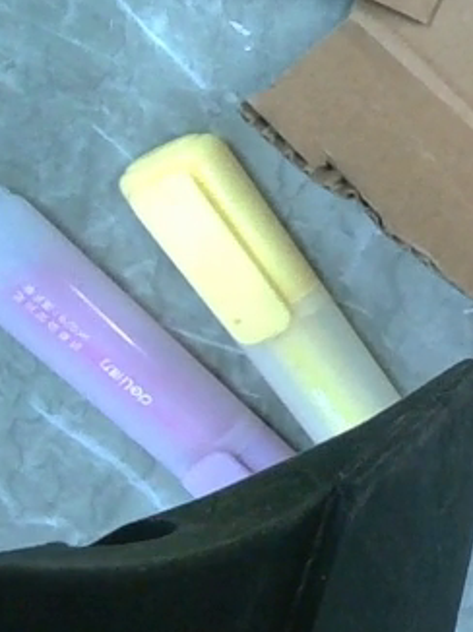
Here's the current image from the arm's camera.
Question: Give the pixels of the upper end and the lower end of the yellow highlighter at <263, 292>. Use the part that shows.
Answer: <157, 148> and <361, 424>

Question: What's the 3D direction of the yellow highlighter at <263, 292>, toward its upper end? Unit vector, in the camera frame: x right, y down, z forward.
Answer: (-0.55, -0.79, -0.28)

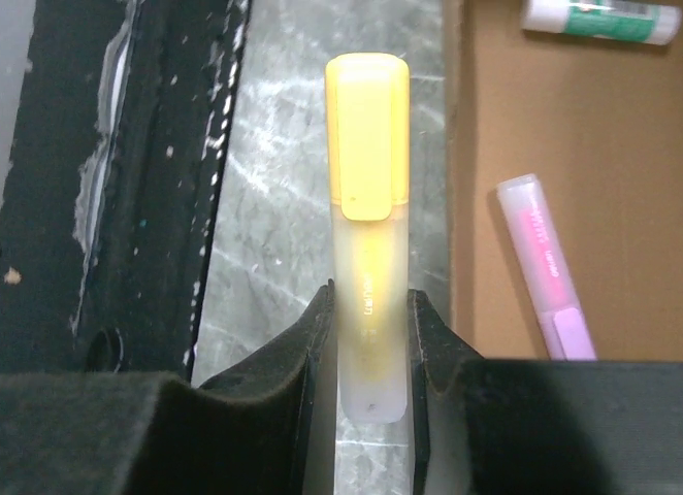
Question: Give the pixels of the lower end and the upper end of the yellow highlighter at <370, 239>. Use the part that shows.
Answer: <377, 423> and <363, 54>

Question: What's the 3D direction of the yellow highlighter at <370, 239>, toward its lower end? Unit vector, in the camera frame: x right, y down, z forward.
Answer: (0.05, 0.95, 0.31)

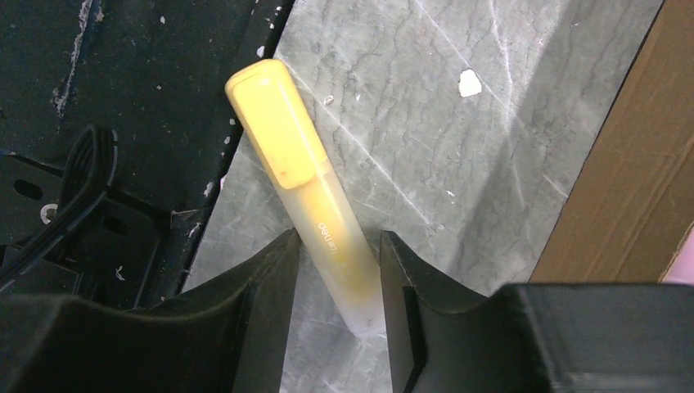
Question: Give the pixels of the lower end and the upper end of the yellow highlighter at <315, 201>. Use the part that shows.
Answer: <376, 335> and <253, 64>

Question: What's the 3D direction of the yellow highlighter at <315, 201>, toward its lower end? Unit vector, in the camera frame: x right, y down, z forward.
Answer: (0.38, 0.89, 0.26)

